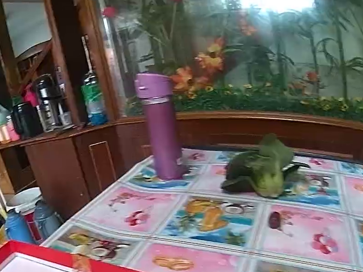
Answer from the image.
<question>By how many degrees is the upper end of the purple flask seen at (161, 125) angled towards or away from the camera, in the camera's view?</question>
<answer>Towards by 11°</answer>
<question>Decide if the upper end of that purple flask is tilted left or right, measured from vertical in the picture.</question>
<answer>Left</answer>
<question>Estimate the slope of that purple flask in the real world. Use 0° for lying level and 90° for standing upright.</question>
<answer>87°</answer>
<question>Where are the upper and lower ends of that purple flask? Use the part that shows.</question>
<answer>(149, 71) and (172, 179)</answer>
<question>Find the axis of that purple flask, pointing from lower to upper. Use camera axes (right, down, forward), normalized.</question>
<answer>[-0.16, -0.96, -0.23]</answer>
